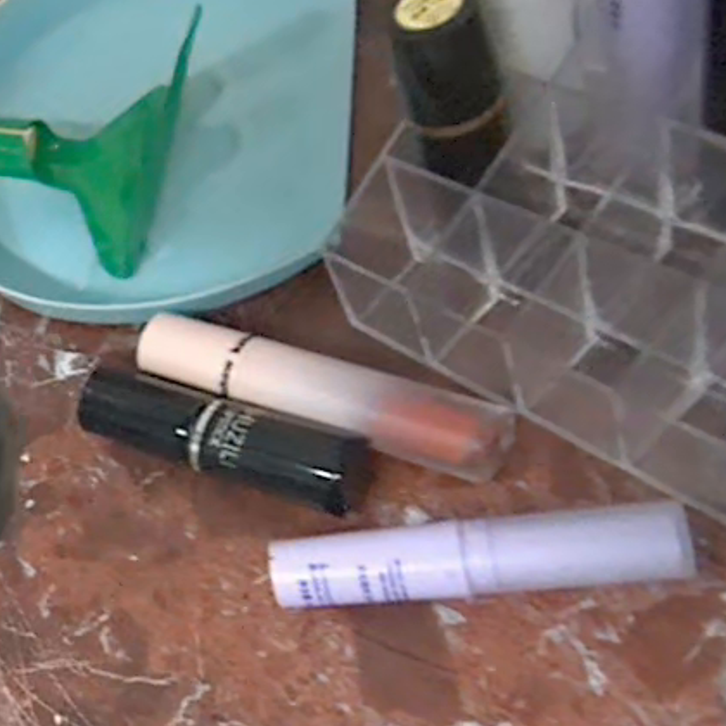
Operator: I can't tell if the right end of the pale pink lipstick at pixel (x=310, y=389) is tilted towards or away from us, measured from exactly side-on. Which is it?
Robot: Towards.
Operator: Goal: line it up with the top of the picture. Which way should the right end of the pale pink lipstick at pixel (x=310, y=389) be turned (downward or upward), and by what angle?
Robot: Turn it up by 18°.
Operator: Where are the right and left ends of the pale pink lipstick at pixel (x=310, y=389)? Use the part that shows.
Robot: (x=507, y=453) and (x=139, y=333)
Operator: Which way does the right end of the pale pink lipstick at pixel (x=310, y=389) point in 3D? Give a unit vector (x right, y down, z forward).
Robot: x=0.91, y=0.32, z=-0.27
